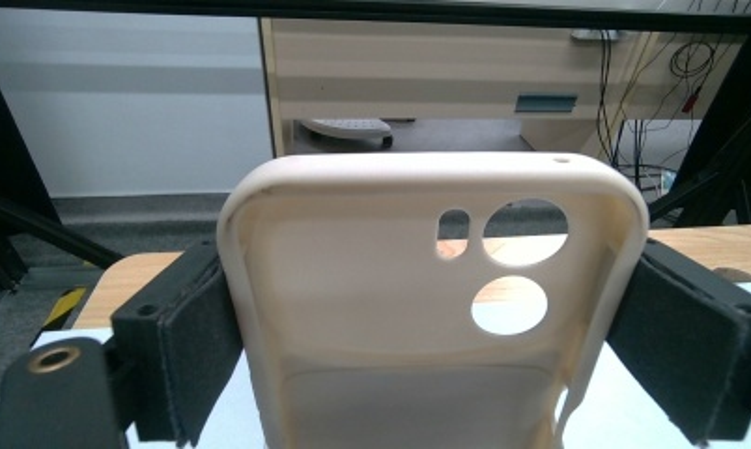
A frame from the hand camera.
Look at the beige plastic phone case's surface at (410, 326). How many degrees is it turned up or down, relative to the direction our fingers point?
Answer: 5° down.
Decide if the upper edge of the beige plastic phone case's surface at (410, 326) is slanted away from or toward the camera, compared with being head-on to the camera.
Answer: Toward the camera.
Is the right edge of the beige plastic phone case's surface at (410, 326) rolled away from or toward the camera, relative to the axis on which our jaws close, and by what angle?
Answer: 4° away from the camera.
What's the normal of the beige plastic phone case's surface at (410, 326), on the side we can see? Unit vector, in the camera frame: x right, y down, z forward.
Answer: (0.05, 0.41, -0.91)
